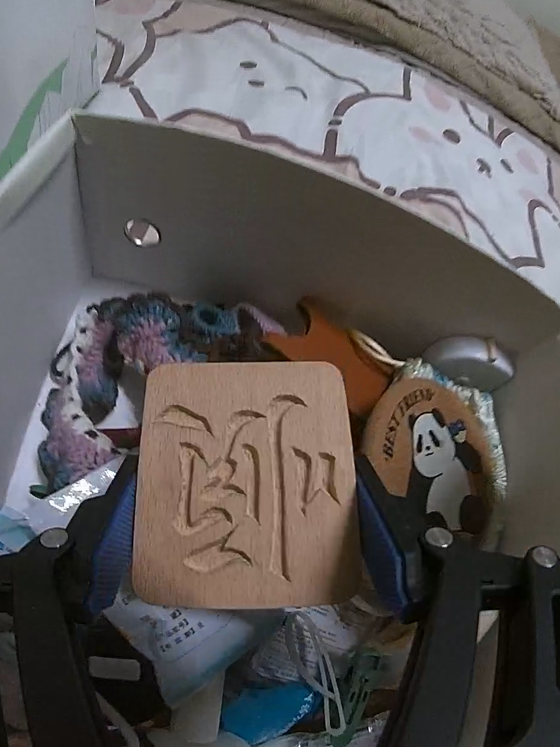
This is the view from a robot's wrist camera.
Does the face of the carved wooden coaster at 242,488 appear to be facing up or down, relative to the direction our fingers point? Up.
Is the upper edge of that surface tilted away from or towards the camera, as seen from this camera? Away.
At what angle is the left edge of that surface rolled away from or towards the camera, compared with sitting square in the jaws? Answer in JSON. {"direction": "away", "degrees": 2}
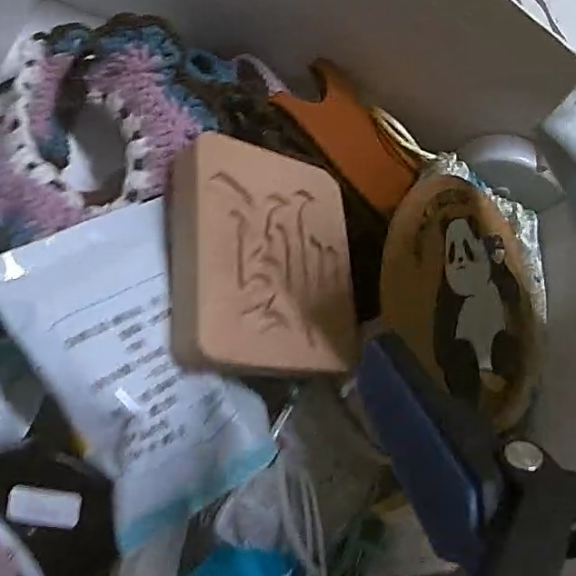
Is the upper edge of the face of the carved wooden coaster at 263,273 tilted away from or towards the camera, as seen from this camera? Away.
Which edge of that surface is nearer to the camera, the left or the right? The left edge.
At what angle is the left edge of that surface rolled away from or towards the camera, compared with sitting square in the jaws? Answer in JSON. {"direction": "towards", "degrees": 24}
